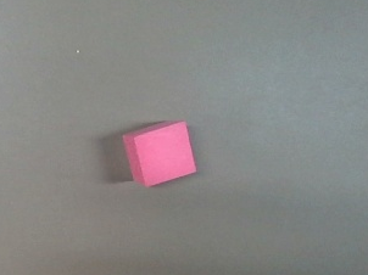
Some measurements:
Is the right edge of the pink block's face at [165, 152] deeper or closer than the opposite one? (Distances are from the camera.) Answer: deeper
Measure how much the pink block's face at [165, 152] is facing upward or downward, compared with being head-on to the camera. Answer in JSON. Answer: {"direction": "down", "degrees": 4}
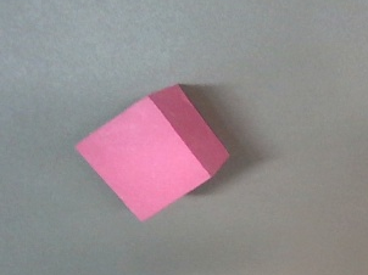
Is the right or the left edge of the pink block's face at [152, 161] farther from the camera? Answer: the left edge
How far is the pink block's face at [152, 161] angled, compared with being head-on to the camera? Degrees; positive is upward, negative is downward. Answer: -16
